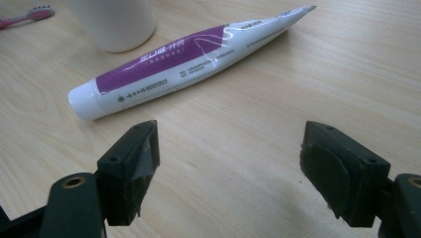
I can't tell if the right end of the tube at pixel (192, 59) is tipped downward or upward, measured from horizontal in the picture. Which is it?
Up

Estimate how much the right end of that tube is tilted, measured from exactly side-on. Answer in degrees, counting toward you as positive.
-7

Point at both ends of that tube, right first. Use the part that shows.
(315, 7) and (73, 111)

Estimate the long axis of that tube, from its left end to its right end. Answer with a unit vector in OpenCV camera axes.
x=0.91, y=-0.41, z=0.06

